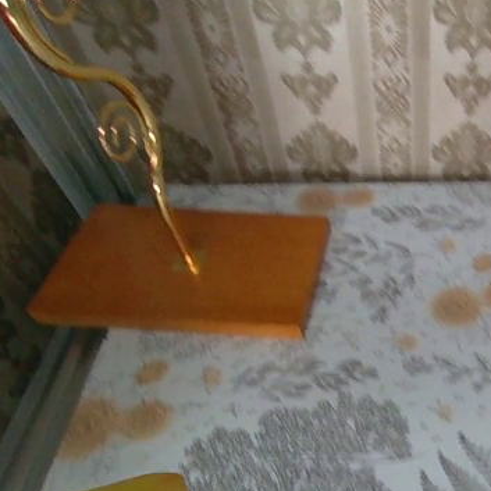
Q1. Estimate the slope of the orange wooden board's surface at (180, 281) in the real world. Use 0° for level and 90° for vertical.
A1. 1°

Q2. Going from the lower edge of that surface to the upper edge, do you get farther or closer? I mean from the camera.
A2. farther

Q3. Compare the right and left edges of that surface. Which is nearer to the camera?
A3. the right edge

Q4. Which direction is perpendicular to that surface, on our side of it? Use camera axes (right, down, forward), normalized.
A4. x=-0.23, y=-0.68, z=-0.70

